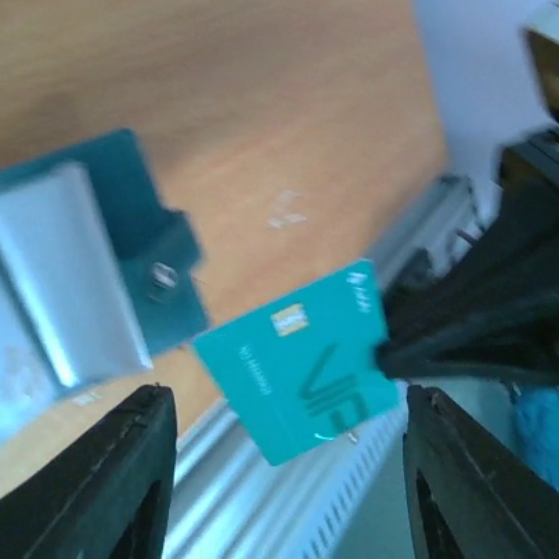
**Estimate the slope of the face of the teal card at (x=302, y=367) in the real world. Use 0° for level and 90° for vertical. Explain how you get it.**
Normal (right, down, forward): (0.28, 0.59, -0.76)
Up: (0.79, -0.04, -0.61)
Result: 49 deg

